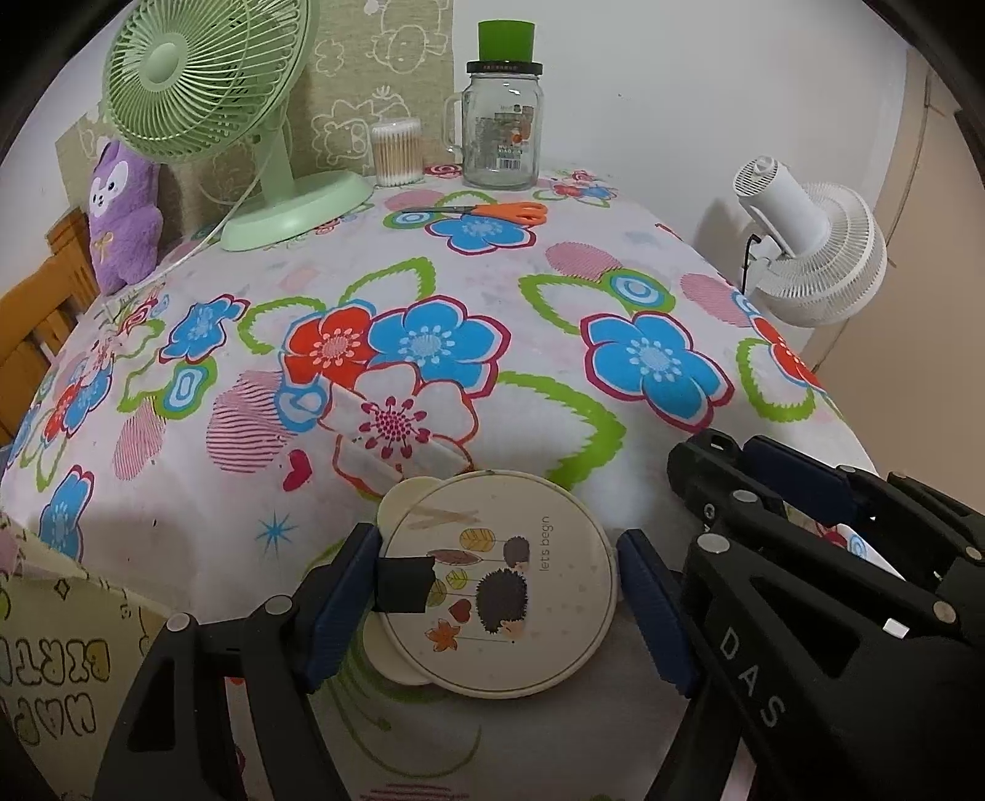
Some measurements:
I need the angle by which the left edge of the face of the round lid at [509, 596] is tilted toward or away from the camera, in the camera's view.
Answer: 3 deg toward
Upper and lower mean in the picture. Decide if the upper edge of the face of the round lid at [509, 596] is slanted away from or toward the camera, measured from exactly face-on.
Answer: away
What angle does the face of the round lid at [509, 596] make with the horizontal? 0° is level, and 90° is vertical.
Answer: 2 deg
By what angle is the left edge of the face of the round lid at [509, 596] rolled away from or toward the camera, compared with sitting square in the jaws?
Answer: 0 deg
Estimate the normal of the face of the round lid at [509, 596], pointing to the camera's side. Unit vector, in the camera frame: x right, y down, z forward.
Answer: (0.01, -0.62, -0.79)
